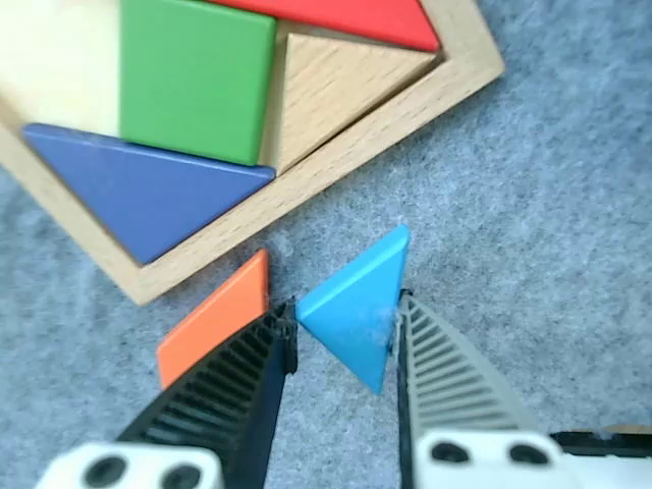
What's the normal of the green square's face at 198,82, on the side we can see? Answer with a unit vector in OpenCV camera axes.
(-0.05, 0.41, -0.91)
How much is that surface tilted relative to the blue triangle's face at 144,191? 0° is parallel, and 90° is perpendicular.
1 deg
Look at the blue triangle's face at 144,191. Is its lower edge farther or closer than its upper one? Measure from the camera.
Farther
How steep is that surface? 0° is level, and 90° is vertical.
2 deg
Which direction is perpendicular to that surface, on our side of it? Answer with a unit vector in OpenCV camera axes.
(-0.05, 0.42, -0.90)
